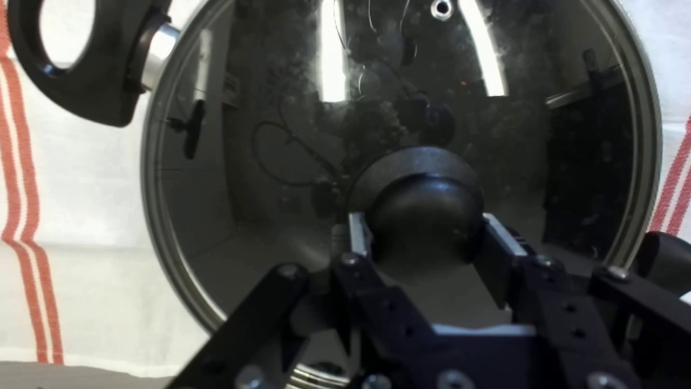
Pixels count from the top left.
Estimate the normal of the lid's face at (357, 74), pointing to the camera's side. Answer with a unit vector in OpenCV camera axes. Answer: (0.01, 0.25, -0.97)
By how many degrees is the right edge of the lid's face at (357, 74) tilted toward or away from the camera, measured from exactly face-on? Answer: 2° away from the camera
